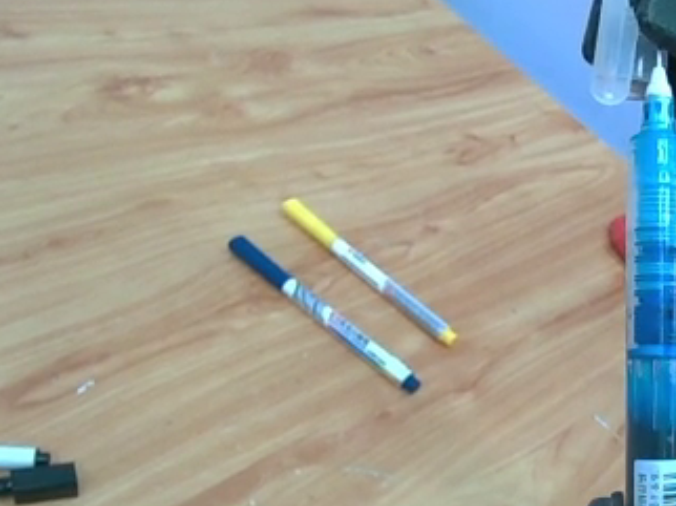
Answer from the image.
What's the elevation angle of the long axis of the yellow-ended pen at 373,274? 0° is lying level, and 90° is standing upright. 0°.
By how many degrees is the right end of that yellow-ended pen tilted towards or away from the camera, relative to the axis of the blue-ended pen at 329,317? 1° towards the camera.
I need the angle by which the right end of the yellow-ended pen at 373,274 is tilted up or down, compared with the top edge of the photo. 39° down.
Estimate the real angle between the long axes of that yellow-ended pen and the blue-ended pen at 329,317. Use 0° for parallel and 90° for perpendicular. 1°.
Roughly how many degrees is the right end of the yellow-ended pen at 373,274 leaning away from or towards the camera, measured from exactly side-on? 23° towards the camera.
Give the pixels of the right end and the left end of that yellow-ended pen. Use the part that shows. 455,340 and 284,202
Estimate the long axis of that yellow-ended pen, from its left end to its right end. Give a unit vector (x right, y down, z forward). [0.70, 0.58, -0.42]
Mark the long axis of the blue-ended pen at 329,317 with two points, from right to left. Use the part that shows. 417,388 and 231,240
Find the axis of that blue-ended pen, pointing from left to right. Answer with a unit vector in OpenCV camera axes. [0.71, 0.58, -0.41]
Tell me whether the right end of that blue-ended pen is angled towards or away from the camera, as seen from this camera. Towards the camera.
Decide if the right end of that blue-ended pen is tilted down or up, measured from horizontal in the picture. Down.
